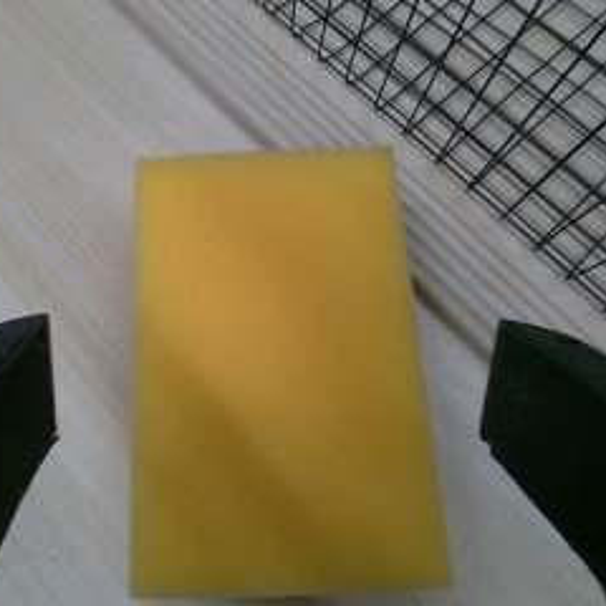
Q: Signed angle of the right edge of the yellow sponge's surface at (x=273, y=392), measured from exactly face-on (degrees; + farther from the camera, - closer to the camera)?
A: 3
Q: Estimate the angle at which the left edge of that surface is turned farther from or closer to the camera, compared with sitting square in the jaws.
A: farther by 4 degrees
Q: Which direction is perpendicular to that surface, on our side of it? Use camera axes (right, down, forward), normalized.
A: (0.09, -0.27, -0.96)
